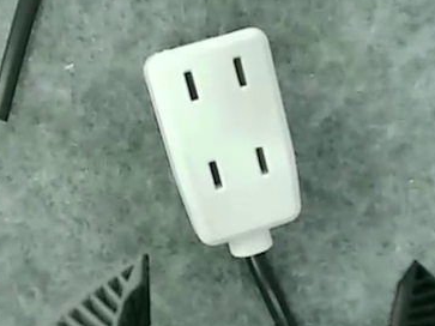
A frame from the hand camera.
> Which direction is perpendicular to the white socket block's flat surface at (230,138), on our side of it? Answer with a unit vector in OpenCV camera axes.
x=0.17, y=0.13, z=-0.98
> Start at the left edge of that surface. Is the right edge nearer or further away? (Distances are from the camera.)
further away
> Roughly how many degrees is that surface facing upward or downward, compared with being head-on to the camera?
5 degrees down
